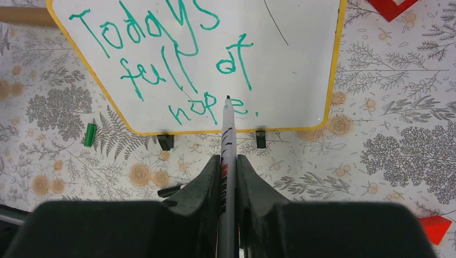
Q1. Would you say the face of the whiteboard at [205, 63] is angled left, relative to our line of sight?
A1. Yes.

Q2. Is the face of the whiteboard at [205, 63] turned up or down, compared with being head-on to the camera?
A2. Down.

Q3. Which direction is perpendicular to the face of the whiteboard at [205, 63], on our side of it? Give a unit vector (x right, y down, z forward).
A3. x=-0.13, y=0.72, z=-0.69

